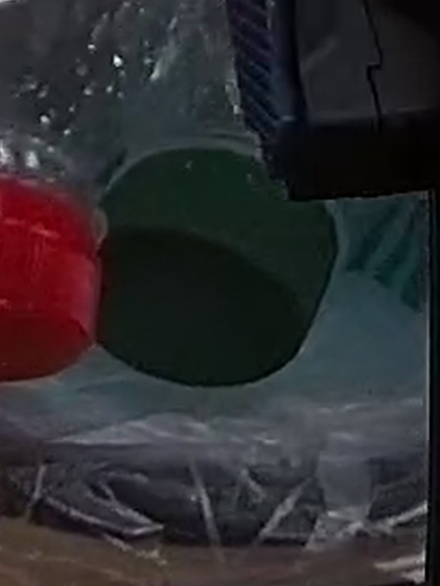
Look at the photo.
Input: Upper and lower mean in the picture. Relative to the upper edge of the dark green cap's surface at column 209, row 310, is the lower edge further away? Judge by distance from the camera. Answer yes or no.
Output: Yes.
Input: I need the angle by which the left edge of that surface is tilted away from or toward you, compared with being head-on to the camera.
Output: Away from me by 9°.
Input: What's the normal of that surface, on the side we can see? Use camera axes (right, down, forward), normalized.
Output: [-0.13, 0.57, -0.81]
